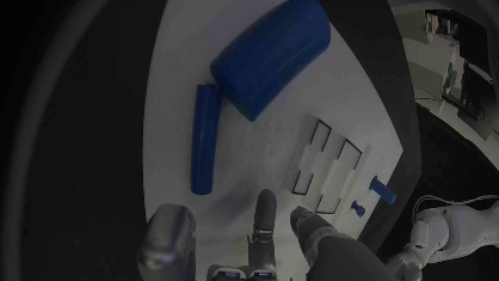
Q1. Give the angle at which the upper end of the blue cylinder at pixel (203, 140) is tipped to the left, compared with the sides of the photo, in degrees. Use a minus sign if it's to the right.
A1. -5

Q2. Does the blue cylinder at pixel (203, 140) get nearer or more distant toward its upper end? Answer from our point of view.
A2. nearer

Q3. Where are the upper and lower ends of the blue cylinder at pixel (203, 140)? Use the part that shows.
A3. (210, 85) and (201, 194)

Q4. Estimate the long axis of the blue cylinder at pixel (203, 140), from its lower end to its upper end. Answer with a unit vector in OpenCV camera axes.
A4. [0.20, -0.96, -0.18]

